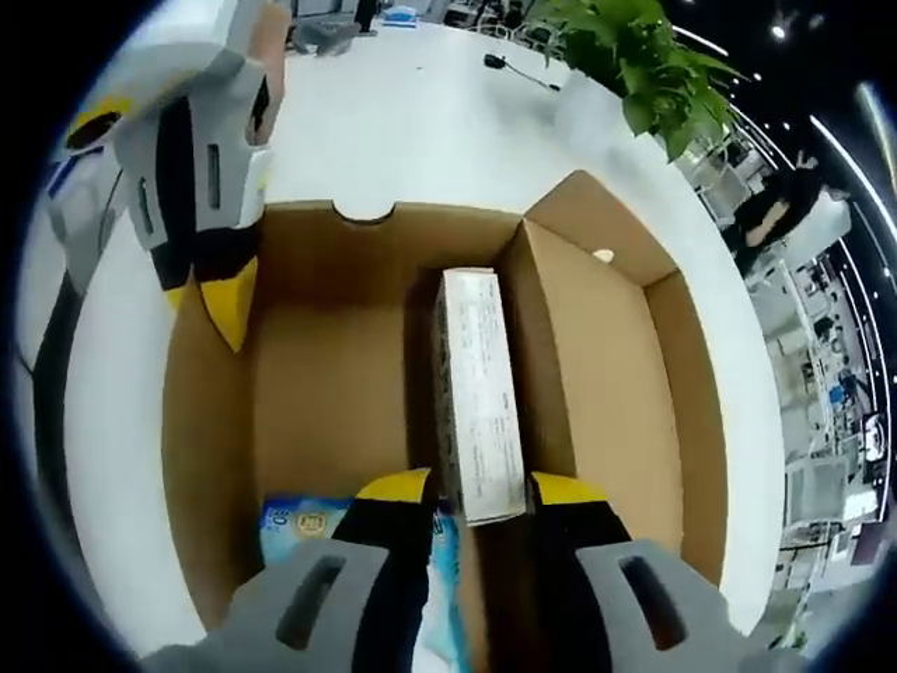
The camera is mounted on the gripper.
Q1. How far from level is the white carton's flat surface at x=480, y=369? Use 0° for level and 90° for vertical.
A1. 5 deg

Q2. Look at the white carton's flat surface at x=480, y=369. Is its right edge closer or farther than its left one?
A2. Farther

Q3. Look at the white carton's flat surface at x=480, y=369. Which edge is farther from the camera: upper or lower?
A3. Upper

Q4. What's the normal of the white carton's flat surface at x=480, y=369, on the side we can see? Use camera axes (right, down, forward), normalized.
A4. [0.17, -0.38, -0.91]

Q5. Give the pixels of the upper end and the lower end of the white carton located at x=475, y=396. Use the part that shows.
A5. x=466, y=268 and x=485, y=524

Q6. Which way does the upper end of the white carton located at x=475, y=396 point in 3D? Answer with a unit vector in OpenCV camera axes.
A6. [-0.04, -0.93, 0.37]

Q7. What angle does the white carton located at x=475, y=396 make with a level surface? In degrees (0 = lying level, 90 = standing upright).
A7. 0 deg

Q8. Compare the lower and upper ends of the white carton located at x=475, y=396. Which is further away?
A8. Upper

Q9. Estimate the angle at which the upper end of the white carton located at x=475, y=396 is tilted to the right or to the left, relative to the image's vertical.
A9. Left by 4 deg

